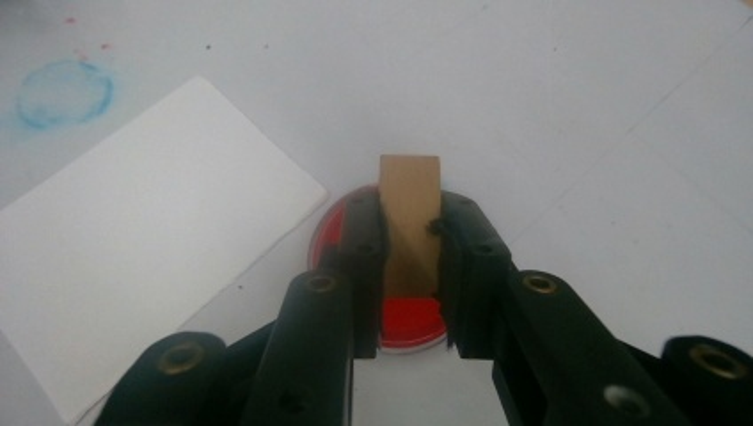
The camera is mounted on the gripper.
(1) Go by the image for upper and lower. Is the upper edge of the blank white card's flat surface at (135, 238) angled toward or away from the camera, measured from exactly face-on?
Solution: away
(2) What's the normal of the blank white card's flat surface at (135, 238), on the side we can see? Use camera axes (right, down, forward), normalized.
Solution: (0.06, -0.34, -0.94)
